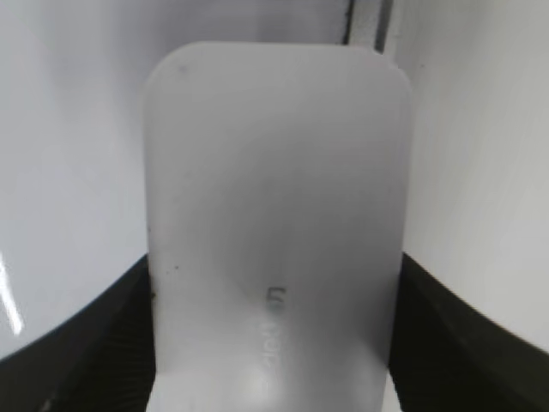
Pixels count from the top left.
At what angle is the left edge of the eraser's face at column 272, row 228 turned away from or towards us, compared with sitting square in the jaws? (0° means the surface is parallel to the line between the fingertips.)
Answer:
away by 1°
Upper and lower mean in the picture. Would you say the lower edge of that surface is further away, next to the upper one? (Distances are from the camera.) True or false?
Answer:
true
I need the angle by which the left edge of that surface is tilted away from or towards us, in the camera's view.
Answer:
0°
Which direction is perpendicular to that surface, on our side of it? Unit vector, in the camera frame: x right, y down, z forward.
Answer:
[0.00, 0.25, -0.97]
